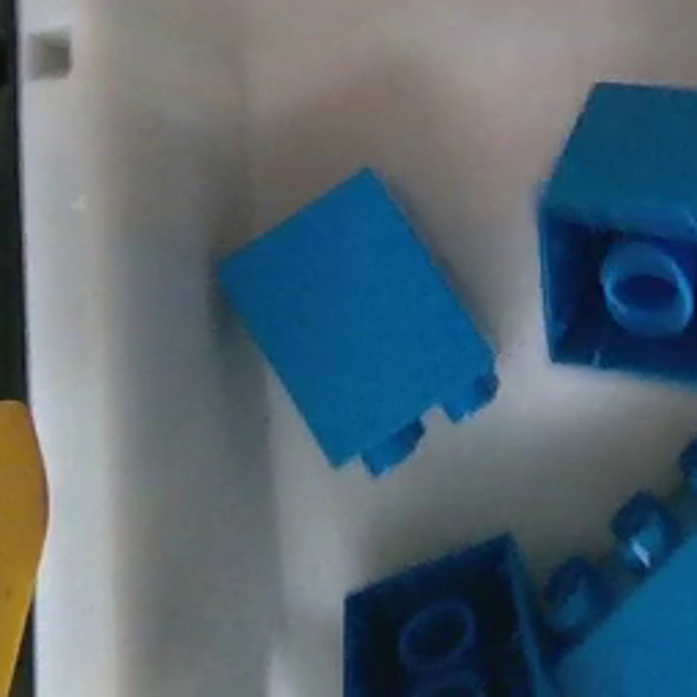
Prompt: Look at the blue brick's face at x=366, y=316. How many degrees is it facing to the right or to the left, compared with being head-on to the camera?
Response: Left by 9 degrees

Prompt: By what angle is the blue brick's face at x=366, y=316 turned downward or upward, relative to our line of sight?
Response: Down by 3 degrees

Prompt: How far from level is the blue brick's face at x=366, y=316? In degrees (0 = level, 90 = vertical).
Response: 2 degrees

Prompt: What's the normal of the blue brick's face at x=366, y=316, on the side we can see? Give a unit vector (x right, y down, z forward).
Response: [-0.18, 0.09, -0.98]

